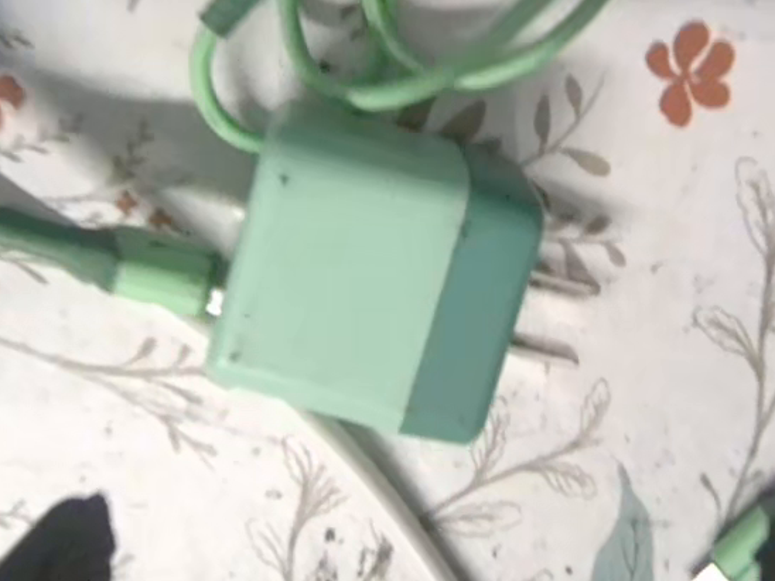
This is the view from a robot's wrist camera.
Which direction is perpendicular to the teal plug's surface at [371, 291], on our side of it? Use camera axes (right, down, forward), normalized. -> x=0.02, y=0.38, z=-0.92
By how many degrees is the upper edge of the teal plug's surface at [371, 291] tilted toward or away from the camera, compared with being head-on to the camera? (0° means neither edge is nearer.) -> 23° toward the camera
